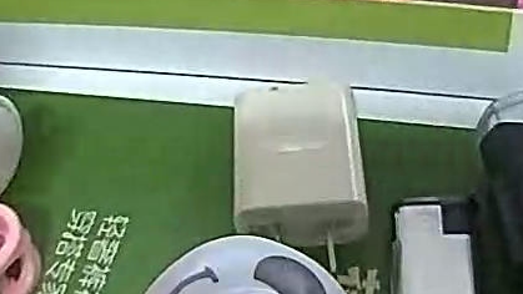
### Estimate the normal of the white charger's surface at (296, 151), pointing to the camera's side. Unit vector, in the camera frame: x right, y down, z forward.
x=-0.13, y=-0.59, z=-0.79

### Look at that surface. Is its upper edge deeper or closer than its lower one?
Deeper

